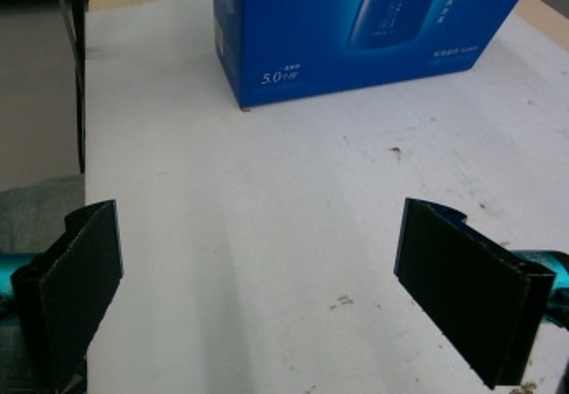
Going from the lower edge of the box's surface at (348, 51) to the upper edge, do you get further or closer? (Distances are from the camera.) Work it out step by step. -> Normal (right, down, forward): (0.32, 0.81, -0.49)
Result: Closer
